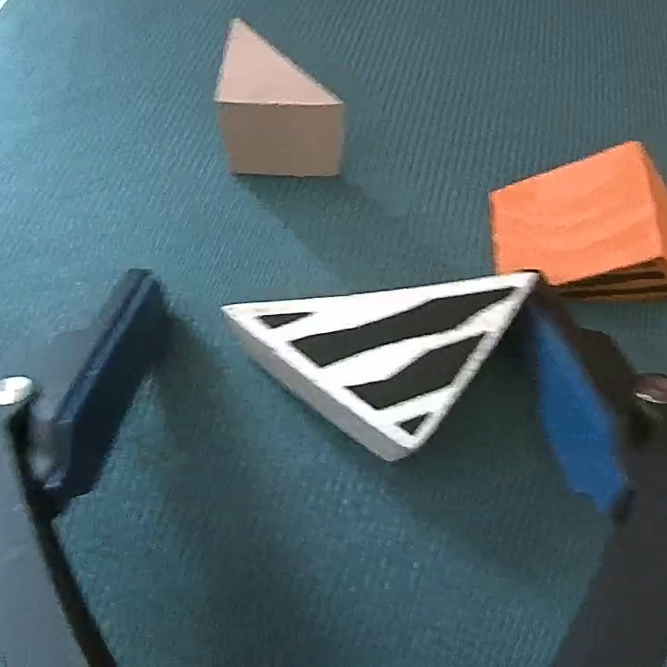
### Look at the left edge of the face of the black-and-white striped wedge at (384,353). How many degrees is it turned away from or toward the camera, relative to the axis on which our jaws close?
8° away

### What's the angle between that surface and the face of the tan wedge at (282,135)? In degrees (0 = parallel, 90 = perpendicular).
75°

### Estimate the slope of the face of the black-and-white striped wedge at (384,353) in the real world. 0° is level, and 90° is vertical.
20°

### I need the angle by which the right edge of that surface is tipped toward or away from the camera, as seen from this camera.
4° toward

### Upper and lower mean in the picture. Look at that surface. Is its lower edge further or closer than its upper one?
Closer

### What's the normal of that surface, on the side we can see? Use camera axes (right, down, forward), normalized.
(-0.13, -0.55, -0.83)

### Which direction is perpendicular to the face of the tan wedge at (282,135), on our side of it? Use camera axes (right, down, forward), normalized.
(-0.06, 0.95, -0.30)

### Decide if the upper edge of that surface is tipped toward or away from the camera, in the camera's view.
Toward

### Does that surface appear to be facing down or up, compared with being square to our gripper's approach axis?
Down

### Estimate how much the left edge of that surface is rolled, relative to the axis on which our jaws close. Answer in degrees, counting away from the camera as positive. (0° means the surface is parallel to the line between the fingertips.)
3

